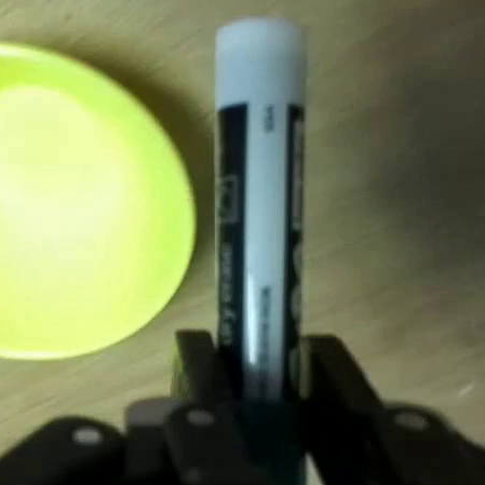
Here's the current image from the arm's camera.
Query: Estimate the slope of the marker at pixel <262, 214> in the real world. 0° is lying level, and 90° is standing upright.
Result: 36 degrees.
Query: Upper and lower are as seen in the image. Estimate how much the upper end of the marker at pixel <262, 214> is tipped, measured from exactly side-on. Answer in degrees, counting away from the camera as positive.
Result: 4
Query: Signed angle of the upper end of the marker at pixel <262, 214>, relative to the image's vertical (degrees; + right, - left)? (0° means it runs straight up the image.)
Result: 1
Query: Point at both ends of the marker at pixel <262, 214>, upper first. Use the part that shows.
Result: <265, 17> and <259, 400>
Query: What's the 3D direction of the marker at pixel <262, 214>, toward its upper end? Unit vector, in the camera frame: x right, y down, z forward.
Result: x=0.00, y=-1.00, z=0.03
